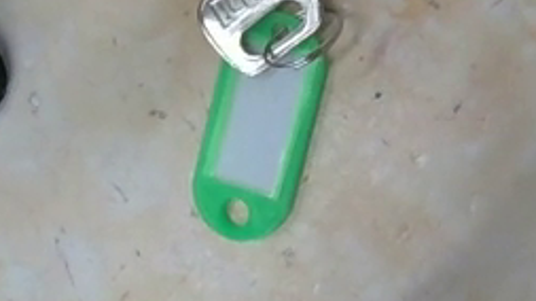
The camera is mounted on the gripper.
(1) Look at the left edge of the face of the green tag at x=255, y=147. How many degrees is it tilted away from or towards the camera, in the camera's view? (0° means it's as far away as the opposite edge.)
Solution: 19° away from the camera.
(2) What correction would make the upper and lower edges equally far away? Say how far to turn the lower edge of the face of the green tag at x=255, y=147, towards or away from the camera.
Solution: Turn it 3° towards the camera.
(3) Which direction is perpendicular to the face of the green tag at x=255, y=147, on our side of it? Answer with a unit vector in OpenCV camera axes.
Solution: x=-0.31, y=0.06, z=-0.95
